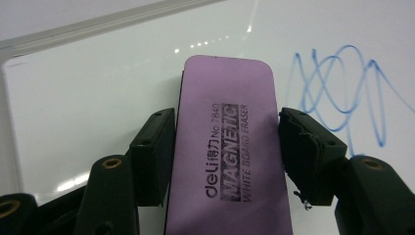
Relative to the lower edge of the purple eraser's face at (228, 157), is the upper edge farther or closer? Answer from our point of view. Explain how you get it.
Normal (right, down, forward): x=0.06, y=-0.45, z=-0.89
Result: Farther

